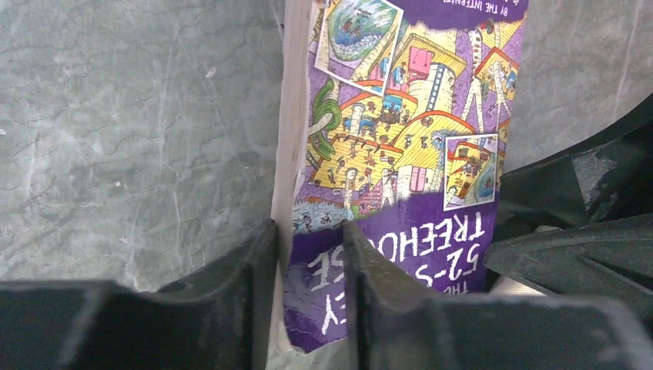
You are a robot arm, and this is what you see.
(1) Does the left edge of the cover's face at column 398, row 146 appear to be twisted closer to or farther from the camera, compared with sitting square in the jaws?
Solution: closer
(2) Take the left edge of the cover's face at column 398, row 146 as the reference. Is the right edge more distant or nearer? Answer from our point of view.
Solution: more distant
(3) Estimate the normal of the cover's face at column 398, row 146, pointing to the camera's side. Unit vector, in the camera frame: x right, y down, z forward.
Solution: [0.44, 0.18, -0.88]
